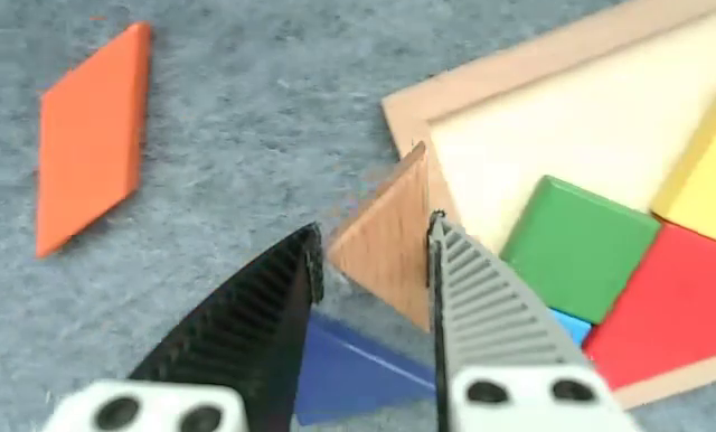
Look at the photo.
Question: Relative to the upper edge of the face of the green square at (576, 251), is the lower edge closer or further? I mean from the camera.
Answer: Further

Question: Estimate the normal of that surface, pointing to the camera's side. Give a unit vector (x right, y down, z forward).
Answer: (-0.02, 0.35, -0.94)

